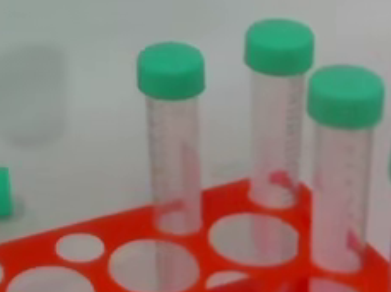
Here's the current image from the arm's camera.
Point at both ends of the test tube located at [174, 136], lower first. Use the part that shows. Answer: [179, 233] and [169, 43]
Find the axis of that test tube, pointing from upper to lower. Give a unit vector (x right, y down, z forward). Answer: (0.01, 0.73, 0.69)
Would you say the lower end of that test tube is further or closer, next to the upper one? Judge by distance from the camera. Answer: further
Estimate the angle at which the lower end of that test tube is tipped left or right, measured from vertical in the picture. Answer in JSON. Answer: {"direction": "right", "degrees": 3}
